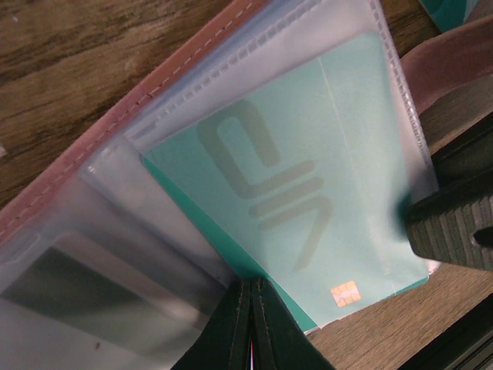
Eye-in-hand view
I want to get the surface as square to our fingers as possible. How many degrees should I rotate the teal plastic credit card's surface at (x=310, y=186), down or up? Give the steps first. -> Normal (right, down, forward): x=0.19, y=0.41, z=-0.89
Fingers: x=0.01, y=-0.41, z=0.91
Result: turn it up by 1°
